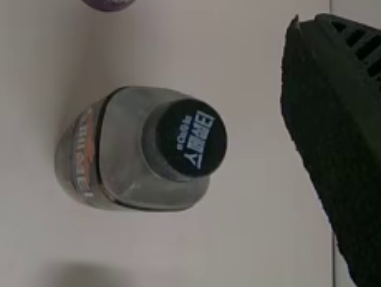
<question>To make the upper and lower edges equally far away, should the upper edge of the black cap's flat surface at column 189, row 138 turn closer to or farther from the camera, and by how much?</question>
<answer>turn it closer to the camera by 7°</answer>
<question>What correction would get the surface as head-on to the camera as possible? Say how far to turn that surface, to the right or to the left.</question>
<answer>turn it to the left by 24°</answer>
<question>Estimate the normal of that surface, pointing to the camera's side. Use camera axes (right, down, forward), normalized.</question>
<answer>x=0.40, y=-0.10, z=-0.91</answer>
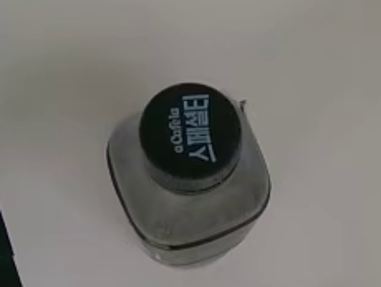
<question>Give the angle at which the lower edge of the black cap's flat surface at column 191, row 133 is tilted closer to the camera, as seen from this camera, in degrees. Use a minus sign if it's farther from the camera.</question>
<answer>19</answer>
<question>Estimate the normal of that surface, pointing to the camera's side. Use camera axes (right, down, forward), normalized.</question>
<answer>x=0.00, y=-0.31, z=-0.95</answer>
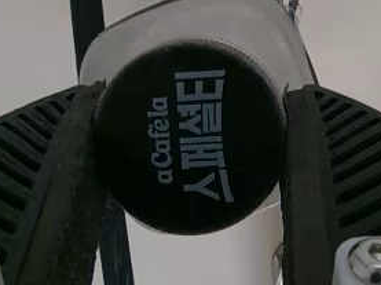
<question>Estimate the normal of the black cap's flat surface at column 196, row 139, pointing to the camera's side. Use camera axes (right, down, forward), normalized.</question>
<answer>x=-0.12, y=0.33, z=-0.94</answer>
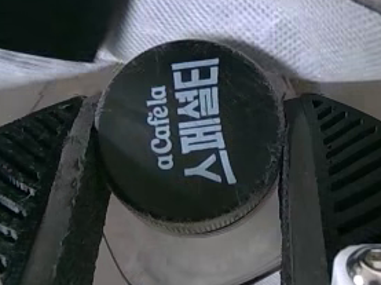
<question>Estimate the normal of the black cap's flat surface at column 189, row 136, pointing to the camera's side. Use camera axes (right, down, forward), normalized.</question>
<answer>x=-0.16, y=-0.09, z=-0.98</answer>
